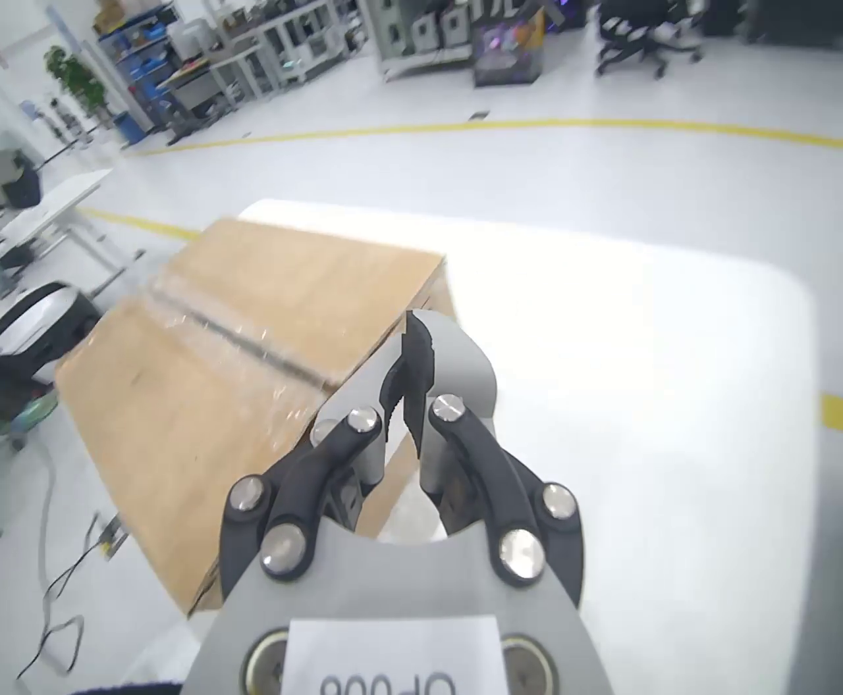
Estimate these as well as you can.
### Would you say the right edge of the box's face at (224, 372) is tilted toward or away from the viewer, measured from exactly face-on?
Toward.

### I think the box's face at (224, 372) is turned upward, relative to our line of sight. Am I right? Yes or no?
Yes.

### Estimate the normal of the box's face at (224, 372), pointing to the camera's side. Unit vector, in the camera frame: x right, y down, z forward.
x=-0.24, y=-0.53, z=-0.81

